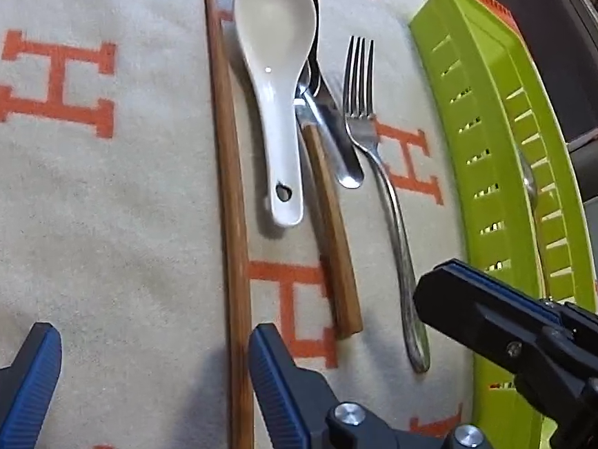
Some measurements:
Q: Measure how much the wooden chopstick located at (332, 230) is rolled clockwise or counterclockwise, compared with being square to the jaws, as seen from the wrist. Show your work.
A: Ends: upper (308, 123); lower (349, 337)
Axis, lower to upper (right, down, forward): (-0.19, -0.98, 0.10)
Fingers: (-0.33, -0.28, 0.90)
Result: 9° CCW
